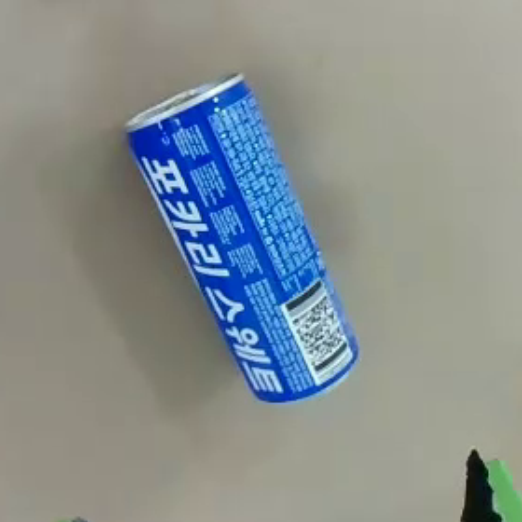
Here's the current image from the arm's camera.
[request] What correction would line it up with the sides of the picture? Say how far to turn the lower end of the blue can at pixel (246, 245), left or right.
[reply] Turn it left by 26°
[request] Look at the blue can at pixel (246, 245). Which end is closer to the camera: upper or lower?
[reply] Upper
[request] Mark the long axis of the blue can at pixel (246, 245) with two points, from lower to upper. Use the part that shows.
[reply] (317, 393) and (173, 96)
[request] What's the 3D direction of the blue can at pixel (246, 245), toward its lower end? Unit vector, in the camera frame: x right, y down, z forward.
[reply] (0.41, 0.85, 0.32)
